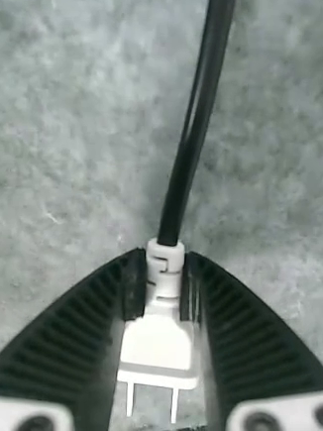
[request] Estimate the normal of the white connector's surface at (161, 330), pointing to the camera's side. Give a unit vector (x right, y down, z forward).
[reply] [-0.14, 0.31, -0.94]
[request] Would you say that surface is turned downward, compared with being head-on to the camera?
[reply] yes
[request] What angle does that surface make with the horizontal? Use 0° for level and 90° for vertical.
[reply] 10°
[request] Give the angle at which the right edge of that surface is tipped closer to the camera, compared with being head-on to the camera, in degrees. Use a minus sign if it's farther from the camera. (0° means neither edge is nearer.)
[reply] 9
